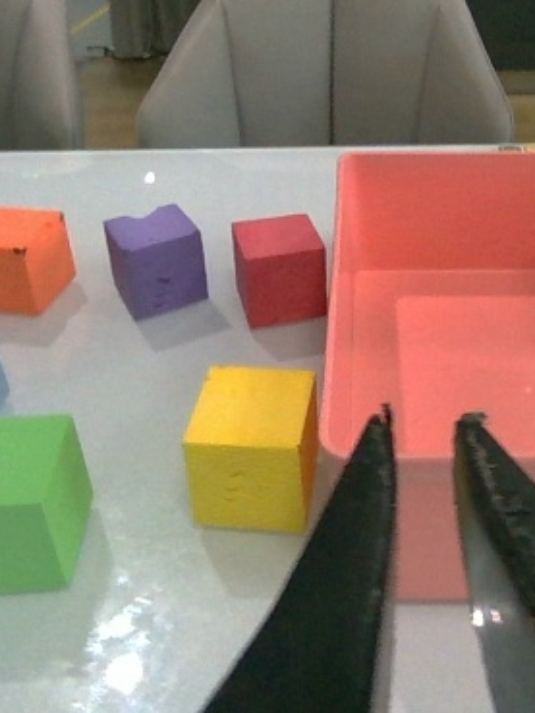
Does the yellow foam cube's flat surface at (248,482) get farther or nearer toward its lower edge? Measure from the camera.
farther

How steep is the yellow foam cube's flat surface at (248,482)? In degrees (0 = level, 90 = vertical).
89°

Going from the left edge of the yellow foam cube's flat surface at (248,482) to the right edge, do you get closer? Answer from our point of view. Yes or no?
yes

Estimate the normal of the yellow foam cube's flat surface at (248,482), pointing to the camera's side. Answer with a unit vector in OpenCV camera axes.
x=-0.20, y=0.62, z=-0.76

